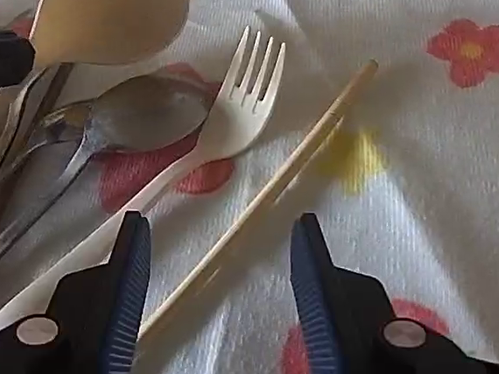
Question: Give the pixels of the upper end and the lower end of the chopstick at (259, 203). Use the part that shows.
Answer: (376, 62) and (137, 338)

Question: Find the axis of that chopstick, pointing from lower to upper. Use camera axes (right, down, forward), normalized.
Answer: x=0.63, y=-0.72, z=0.28

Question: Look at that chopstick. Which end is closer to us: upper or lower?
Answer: The lower end

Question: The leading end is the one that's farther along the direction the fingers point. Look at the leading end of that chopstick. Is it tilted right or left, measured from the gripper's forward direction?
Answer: Right

